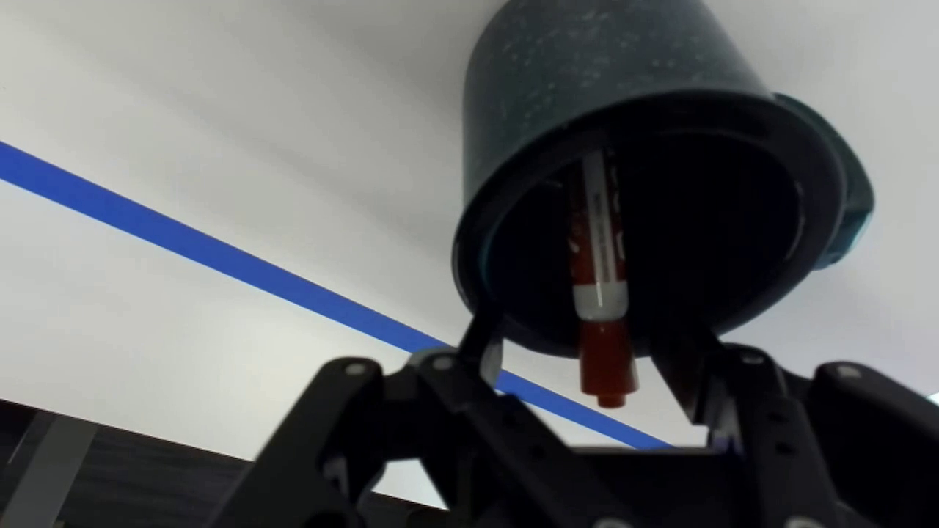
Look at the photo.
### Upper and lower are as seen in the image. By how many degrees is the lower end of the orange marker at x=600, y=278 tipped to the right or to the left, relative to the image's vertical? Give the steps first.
Ends: lower x=611, y=407; upper x=589, y=151
Result: 5 deg right.

